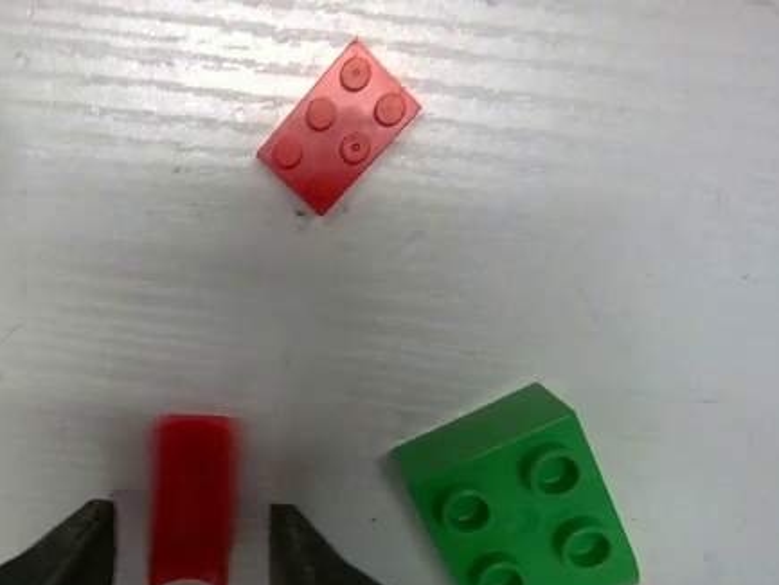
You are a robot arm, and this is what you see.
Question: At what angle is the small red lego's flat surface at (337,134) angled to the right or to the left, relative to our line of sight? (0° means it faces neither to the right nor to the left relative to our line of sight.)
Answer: 6 degrees right

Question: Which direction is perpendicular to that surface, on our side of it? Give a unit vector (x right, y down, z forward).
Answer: [0.18, 0.21, -0.96]

